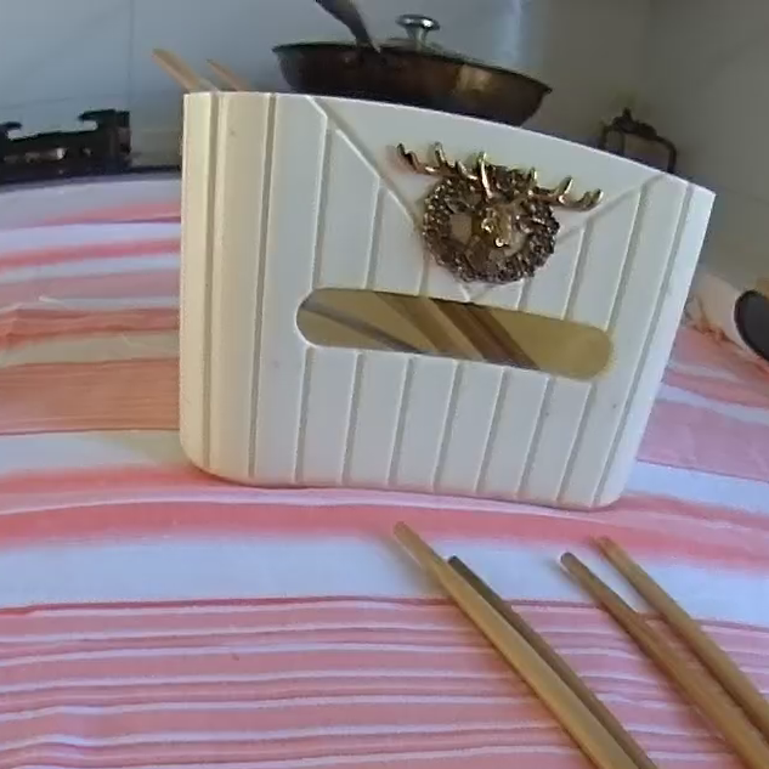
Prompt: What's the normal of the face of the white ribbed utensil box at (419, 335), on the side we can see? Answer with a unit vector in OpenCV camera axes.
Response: (0.17, 0.36, -0.92)

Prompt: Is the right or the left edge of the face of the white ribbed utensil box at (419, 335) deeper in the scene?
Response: Right.

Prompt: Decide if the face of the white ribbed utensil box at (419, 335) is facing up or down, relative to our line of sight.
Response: Down.

